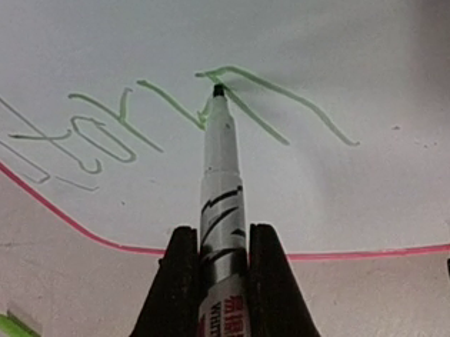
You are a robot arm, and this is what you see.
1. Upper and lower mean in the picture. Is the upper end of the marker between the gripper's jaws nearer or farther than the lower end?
farther
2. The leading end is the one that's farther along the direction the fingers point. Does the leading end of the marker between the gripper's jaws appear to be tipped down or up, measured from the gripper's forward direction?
down
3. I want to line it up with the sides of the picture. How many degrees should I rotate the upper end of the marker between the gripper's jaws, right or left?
turn it 2 deg right
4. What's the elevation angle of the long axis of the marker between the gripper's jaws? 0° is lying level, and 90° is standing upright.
37 deg
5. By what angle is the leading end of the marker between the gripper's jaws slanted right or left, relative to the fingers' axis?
1 deg left
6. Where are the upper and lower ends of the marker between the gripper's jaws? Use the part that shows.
219,84 and 226,336
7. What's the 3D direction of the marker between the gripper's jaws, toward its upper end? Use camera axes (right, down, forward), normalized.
[-0.02, -0.61, 0.79]
